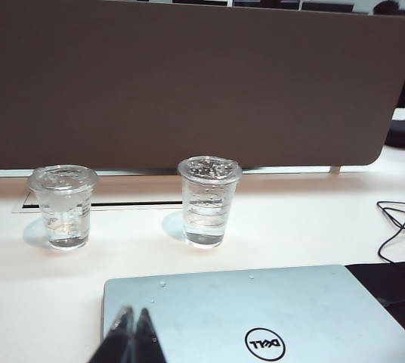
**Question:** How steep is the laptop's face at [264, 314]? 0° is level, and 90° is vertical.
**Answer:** 0°

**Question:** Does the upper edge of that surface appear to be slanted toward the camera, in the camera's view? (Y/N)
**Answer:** N

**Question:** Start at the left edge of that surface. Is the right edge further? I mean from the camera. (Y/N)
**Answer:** Y

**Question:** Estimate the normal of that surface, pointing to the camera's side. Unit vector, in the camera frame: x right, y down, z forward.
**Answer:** [0.09, -0.91, -0.40]

